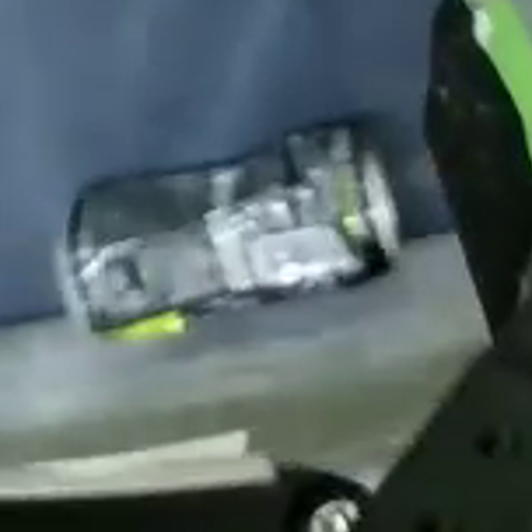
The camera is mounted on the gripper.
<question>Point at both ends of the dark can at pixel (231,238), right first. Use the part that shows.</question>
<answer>(393,198) and (67,272)</answer>
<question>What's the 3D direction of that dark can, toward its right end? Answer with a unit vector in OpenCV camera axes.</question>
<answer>x=0.96, y=-0.21, z=-0.17</answer>
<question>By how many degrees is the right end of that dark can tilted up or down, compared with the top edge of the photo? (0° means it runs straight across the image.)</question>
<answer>up by 13°</answer>
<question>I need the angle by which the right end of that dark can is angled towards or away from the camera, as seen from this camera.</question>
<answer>towards the camera by 11°</answer>
